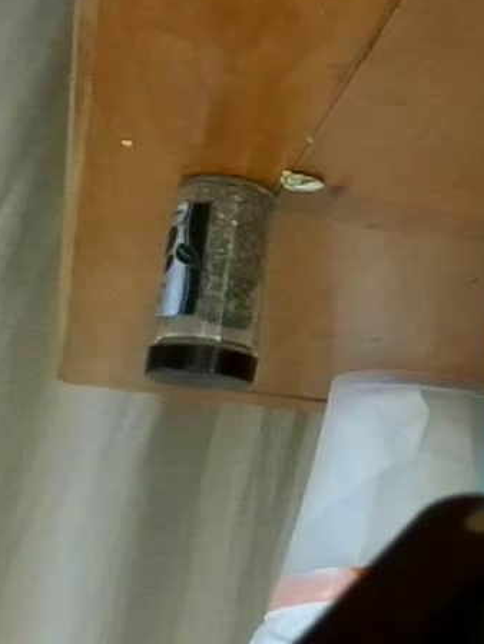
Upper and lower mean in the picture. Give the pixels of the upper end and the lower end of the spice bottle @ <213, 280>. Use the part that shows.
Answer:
<227, 176> and <199, 386>
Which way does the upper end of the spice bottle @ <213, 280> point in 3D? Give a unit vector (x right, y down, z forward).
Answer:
(0.11, -0.96, 0.24)
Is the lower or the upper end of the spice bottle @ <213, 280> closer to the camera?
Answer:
the lower end
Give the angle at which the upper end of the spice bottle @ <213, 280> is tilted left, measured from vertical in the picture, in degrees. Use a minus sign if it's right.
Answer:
-8
